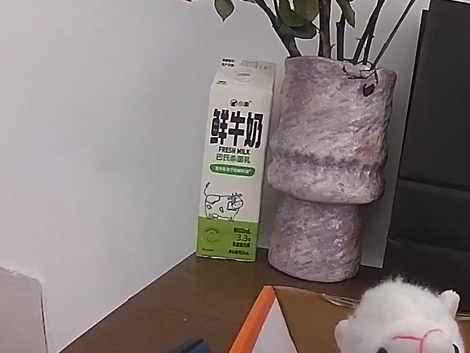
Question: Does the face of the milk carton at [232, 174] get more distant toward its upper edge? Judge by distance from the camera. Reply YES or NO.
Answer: NO

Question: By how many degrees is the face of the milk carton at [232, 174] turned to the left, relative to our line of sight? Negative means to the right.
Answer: 7

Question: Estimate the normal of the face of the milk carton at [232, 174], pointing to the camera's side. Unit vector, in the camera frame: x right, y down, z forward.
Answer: (-0.11, 0.15, -0.98)

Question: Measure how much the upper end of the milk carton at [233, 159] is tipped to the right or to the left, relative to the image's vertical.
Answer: 4° right.

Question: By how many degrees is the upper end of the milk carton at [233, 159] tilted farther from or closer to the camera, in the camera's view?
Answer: 7° closer.

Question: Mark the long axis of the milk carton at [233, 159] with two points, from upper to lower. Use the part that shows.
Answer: [243, 59] and [227, 258]

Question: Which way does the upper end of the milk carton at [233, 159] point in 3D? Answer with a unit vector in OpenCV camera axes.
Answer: (0.07, -0.99, -0.15)

